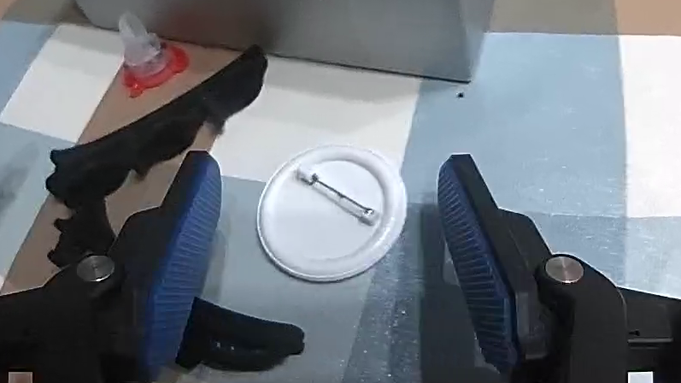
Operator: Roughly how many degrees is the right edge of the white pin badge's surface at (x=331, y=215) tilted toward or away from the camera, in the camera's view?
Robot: 15° toward the camera
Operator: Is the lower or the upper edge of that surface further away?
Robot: the upper edge
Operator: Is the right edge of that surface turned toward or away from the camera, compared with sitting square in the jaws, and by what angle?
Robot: 14° toward the camera
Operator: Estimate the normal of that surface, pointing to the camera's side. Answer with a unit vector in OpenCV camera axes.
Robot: (-0.22, -0.45, -0.86)
